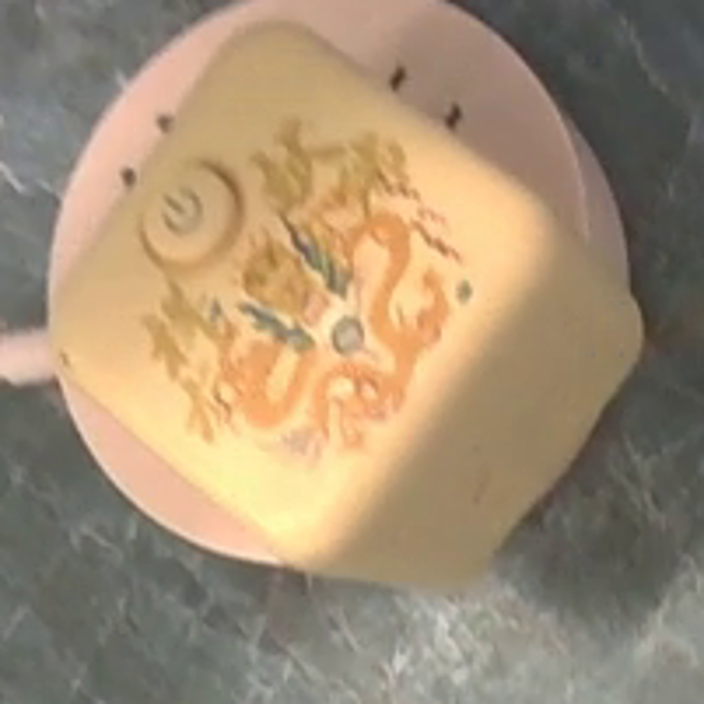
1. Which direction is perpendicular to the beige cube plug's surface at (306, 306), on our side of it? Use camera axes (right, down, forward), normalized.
[-0.38, -0.21, -0.90]
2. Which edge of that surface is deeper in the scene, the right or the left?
the left edge
